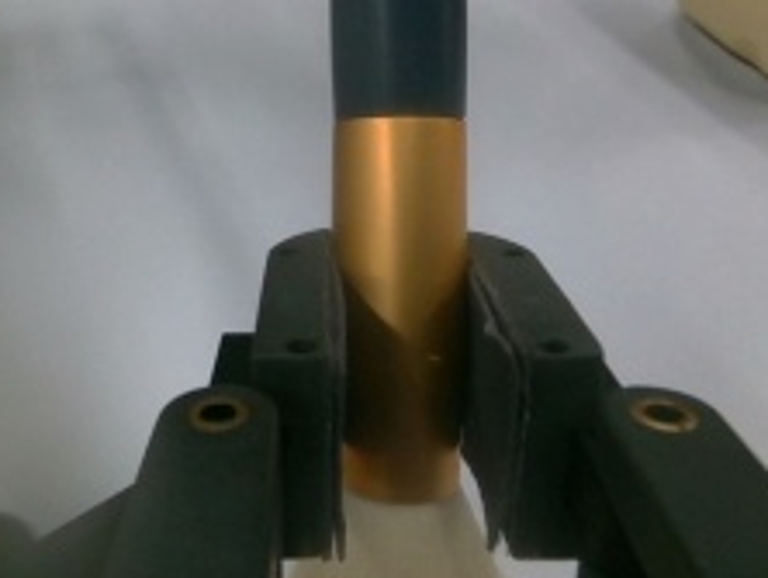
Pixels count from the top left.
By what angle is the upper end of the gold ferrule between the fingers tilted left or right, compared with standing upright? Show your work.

Ends: upper <396, 117>; lower <409, 500>
Axis, lower to upper (right, down, forward): [-0.04, -0.93, -0.36]
Up: [-0.11, -0.60, -0.80]
Result: 8 degrees right.

